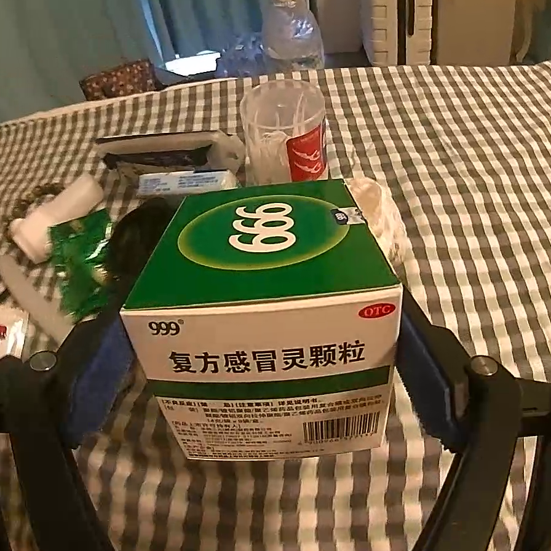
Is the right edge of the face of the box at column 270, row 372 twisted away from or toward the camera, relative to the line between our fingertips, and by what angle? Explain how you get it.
Normal (right, down, forward): [0.00, 0.50, -0.87]
Line between the fingertips: [1.00, 0.00, 0.03]
Result: Toward the camera by 1 degree.
